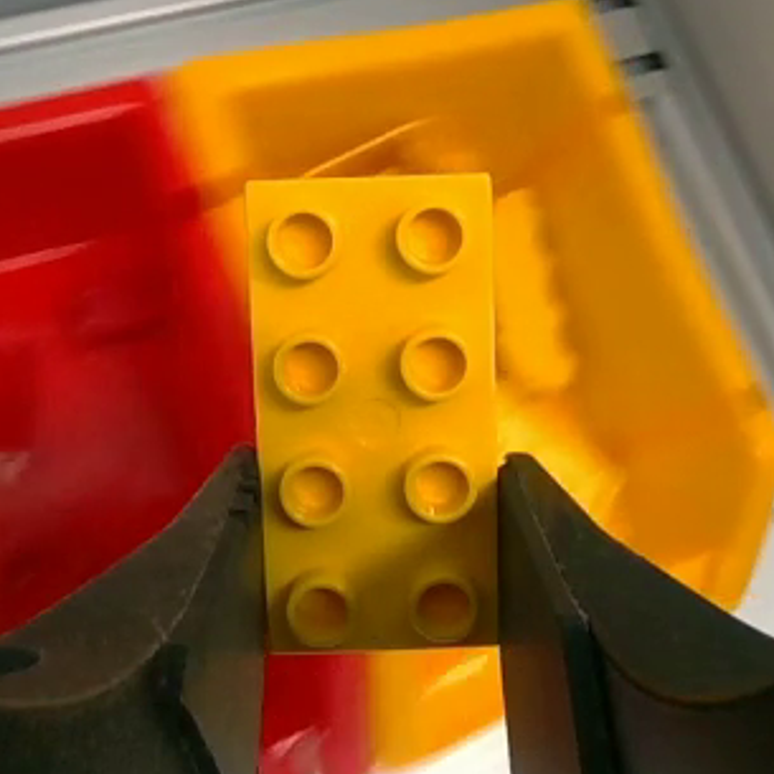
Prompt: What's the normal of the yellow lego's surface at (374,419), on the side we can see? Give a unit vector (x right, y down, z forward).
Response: [0.03, 0.10, -0.99]

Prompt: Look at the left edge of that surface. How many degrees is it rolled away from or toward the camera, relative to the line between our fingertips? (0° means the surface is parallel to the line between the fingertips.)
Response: toward by 2 degrees

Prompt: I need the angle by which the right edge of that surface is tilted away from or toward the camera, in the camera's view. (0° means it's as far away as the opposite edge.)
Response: away by 1 degree

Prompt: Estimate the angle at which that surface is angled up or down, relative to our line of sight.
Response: down by 7 degrees

